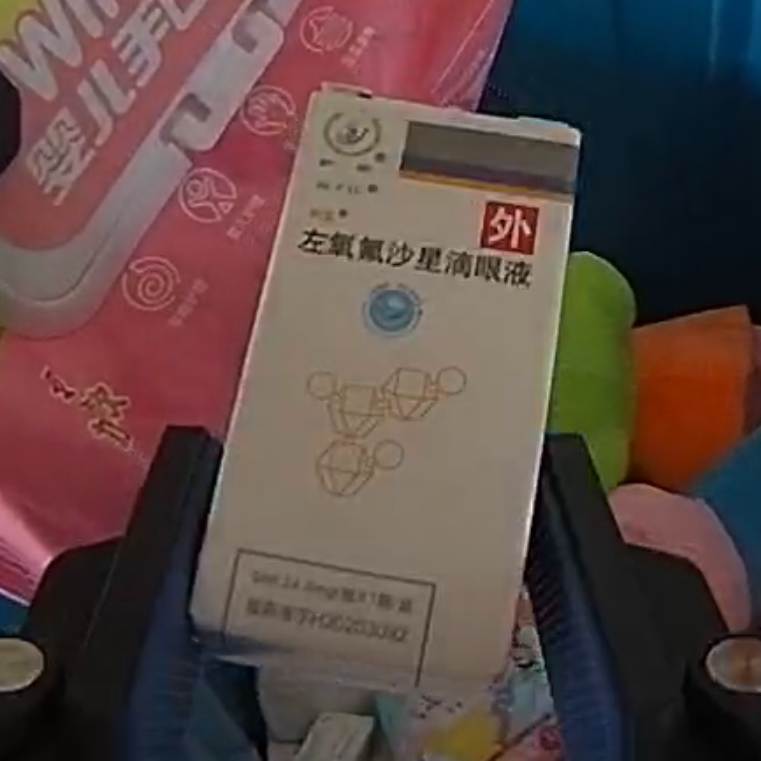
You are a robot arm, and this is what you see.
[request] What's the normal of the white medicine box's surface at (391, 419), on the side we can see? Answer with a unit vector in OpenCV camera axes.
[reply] x=0.01, y=-0.27, z=-0.96
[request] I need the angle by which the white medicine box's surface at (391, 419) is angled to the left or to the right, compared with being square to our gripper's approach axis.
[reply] 1° left.
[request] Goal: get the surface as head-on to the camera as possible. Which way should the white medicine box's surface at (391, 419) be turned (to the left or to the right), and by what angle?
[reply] Turn it 1° left.
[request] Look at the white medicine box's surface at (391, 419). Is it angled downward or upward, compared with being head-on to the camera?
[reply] Up.
